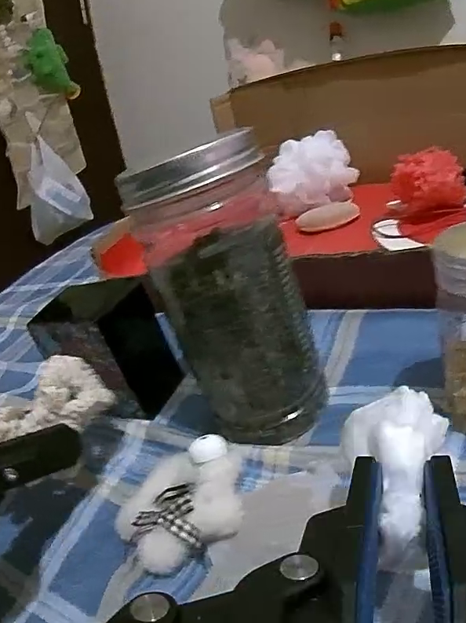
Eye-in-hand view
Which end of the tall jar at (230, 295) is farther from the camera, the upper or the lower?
lower

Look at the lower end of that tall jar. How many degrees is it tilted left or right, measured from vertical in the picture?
right by 18 degrees

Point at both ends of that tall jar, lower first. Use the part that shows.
(283, 442) and (187, 146)

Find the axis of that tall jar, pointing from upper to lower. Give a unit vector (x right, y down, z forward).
[0.30, 0.86, 0.42]

